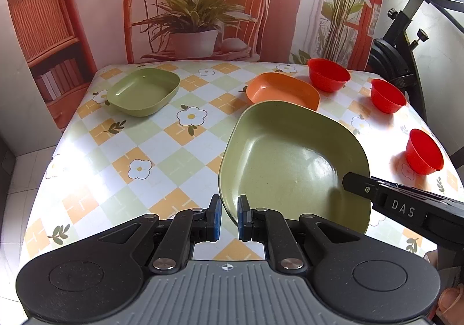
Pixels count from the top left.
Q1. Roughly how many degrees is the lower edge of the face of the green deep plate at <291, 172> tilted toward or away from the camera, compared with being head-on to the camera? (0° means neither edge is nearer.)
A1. Toward by 27°

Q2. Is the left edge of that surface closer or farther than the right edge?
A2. Closer

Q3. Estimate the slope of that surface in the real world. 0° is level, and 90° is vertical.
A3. 12°

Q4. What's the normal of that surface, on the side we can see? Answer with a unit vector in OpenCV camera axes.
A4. (0.19, -0.45, -0.87)

